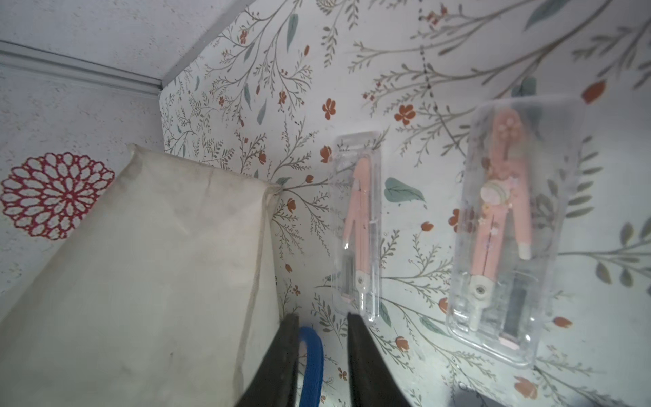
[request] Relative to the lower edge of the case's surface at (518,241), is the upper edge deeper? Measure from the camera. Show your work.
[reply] Normal (right, down, forward): x=-0.63, y=0.12, z=-0.77
Result: No
